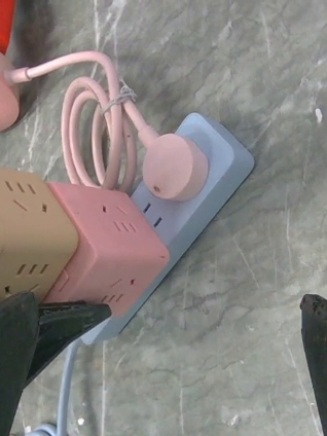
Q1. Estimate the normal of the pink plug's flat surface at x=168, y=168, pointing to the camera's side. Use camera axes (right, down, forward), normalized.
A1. x=-0.56, y=0.02, z=-0.83

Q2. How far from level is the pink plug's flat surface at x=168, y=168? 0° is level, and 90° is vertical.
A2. 7°

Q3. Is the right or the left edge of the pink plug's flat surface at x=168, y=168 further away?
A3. left

